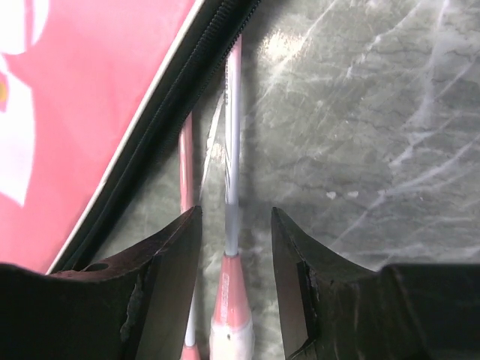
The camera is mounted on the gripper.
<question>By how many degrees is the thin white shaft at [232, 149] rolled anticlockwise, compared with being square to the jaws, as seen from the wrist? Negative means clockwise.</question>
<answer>-2</answer>
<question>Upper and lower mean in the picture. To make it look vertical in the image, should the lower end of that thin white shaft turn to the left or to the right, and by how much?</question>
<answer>turn it right by 1 deg</answer>
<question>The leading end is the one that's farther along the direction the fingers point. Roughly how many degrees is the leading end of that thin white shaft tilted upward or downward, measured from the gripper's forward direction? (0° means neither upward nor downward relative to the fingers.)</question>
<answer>up by 57 deg</answer>
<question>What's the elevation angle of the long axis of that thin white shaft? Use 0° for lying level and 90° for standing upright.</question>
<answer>3 deg</answer>
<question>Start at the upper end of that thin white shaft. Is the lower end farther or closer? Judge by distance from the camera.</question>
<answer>farther</answer>
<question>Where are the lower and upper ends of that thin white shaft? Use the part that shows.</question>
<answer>[232, 256] and [234, 36]</answer>
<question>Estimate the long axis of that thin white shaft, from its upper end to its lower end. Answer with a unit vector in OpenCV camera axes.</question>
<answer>x=-0.02, y=0.95, z=0.30</answer>
